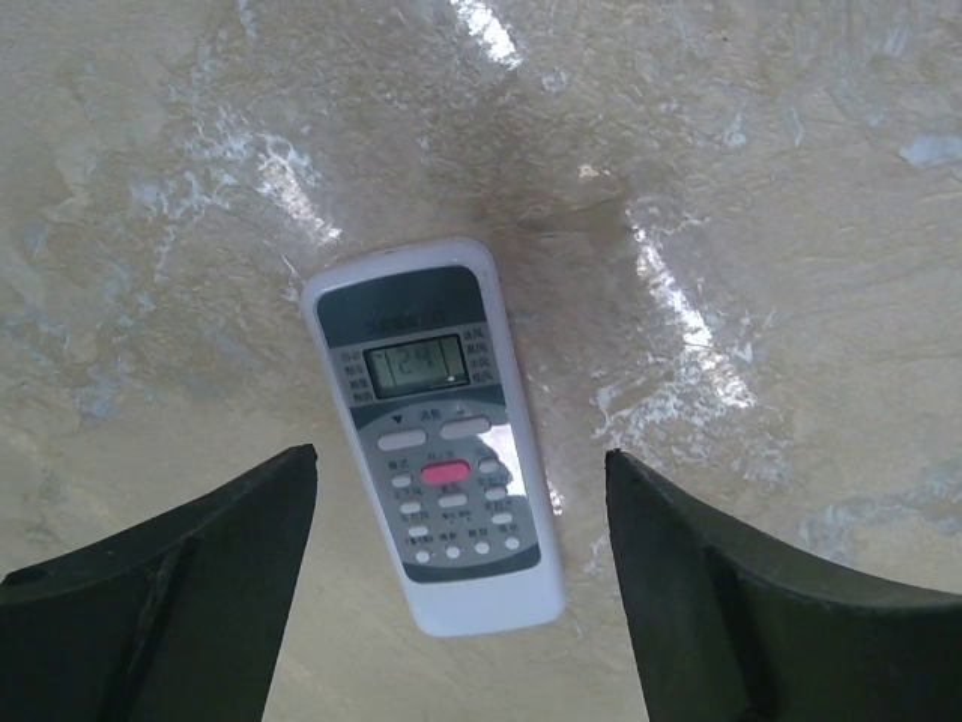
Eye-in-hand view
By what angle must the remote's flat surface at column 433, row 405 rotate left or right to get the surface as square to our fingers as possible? turn it 4° right
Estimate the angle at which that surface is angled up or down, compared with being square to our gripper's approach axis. 26° up
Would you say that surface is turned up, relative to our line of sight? no
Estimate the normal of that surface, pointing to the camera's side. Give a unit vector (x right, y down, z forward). [-0.06, 0.38, -0.92]
